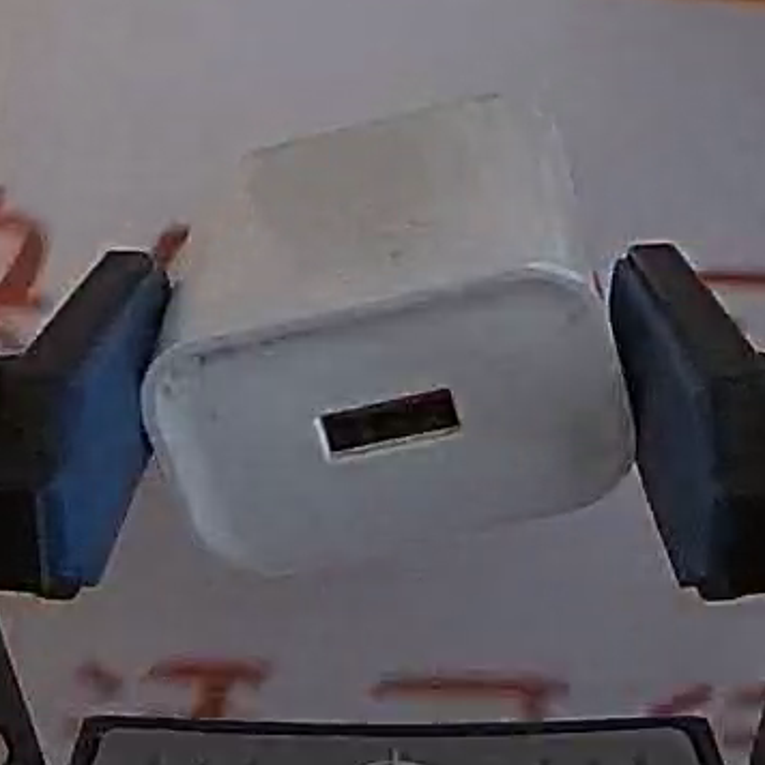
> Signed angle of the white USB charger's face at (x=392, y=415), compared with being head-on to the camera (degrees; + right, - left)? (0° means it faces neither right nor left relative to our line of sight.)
1
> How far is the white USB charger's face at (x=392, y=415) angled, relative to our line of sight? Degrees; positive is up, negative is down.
-33
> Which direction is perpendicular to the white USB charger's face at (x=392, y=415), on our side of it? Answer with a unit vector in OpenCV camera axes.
x=0.01, y=0.52, z=-0.85
